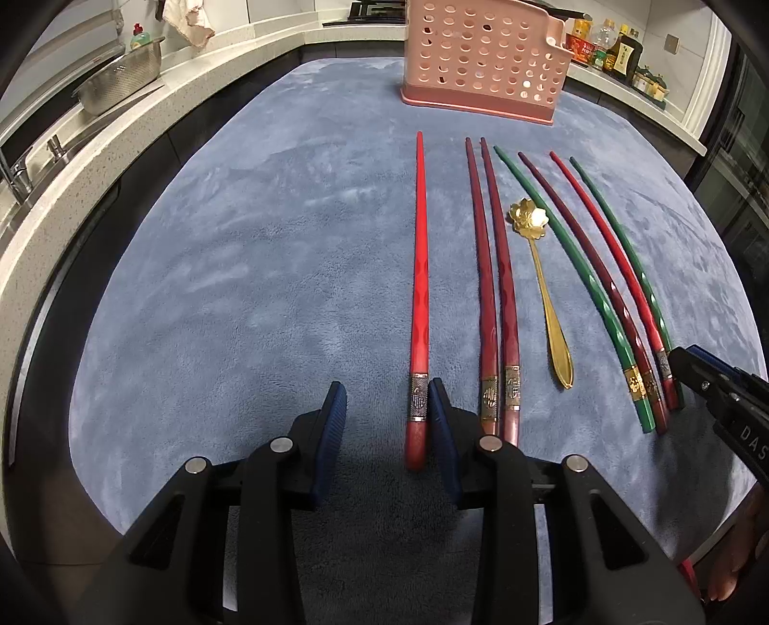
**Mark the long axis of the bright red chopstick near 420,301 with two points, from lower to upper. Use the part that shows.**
413,470 and 419,131

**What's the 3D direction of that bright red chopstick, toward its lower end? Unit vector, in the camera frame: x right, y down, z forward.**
x=-0.08, y=0.88, z=-0.47

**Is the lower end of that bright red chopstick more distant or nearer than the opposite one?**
nearer

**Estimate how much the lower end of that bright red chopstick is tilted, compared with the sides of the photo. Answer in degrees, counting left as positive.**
1

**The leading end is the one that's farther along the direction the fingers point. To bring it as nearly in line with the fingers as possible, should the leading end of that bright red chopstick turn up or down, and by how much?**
turn it 46 deg down

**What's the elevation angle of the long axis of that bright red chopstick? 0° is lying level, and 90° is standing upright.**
0 deg

